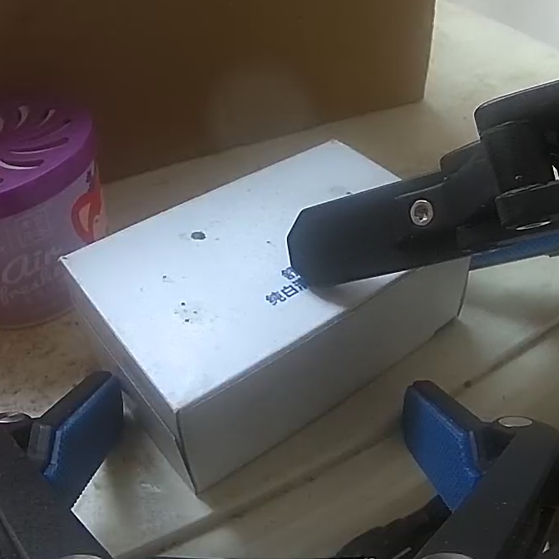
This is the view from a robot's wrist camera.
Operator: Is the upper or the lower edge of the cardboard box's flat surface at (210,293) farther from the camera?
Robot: upper
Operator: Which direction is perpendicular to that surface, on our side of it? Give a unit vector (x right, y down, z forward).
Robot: x=0.01, y=-0.73, z=-0.69
